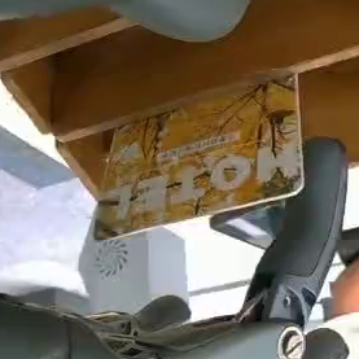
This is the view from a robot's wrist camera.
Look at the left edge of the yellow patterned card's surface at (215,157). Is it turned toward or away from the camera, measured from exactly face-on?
away from the camera
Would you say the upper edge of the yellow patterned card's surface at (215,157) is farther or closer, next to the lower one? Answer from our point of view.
farther
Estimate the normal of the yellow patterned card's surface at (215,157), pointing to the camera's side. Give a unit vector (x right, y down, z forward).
(-0.47, -0.50, -0.72)
